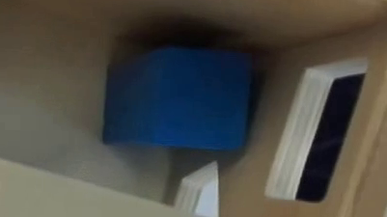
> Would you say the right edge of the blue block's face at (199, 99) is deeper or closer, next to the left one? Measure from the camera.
deeper
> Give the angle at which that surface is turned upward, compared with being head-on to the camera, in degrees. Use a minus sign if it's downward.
4
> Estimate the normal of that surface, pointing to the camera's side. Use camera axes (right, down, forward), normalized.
[0.37, -0.05, -0.93]
